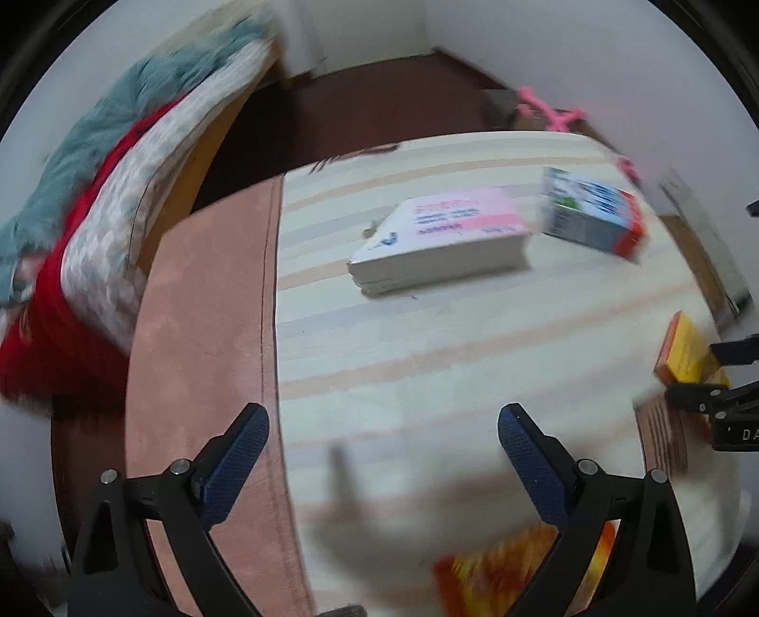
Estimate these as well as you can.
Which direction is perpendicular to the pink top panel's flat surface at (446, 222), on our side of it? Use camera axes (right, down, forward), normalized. x=-0.17, y=-0.43, z=-0.89
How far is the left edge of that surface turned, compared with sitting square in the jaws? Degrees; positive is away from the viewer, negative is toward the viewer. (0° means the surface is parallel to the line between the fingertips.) 10
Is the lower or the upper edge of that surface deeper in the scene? the upper edge
